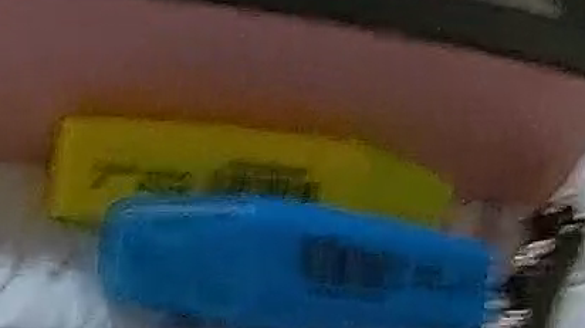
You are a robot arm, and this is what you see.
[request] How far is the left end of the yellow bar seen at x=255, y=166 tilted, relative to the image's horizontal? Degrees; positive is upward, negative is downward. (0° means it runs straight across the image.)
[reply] 5
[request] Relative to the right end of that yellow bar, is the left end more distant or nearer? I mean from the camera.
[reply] Nearer
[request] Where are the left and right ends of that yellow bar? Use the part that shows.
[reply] x=46, y=148 and x=459, y=186
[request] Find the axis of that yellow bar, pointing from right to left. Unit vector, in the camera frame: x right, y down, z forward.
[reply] x=-0.87, y=-0.08, z=-0.49
